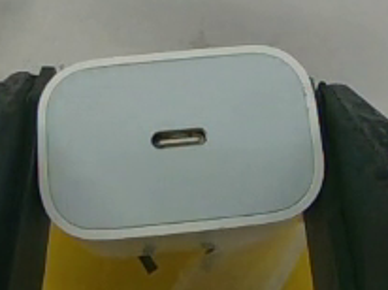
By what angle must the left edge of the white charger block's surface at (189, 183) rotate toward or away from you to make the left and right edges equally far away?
turn it 1° away from me
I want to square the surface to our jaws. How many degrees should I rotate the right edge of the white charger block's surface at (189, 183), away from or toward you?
turn it 1° toward me
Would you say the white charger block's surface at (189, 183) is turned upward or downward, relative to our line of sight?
upward
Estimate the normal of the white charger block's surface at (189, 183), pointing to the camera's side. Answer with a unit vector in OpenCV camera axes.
[0.02, -0.20, -0.98]
